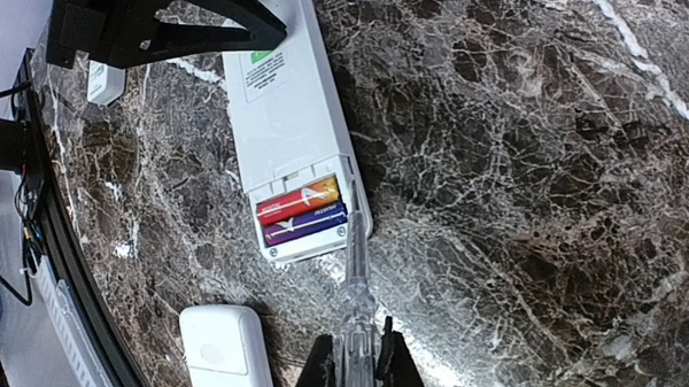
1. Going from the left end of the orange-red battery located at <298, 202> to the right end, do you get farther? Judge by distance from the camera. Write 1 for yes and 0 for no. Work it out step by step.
Ends: right <339, 186>; left <258, 217>
Axis, left to right (right, down, forward): (0.86, -0.32, -0.40)
Result: 0
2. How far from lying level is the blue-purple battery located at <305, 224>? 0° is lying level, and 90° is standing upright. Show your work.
Ends: right <346, 210>; left <263, 237>
Axis, left to right (right, down, forward): (0.87, -0.31, -0.39)
Up: (-0.47, -0.04, -0.88)
Result: 3°.
